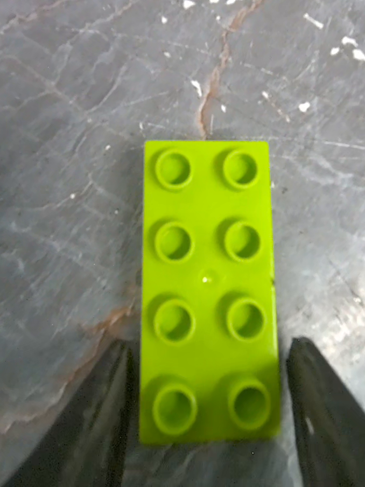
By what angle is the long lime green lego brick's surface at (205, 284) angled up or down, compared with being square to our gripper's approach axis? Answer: 40 degrees up.
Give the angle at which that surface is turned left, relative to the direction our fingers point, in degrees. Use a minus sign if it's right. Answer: -5
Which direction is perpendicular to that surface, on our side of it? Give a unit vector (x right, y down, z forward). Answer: x=-0.01, y=-0.03, z=-1.00
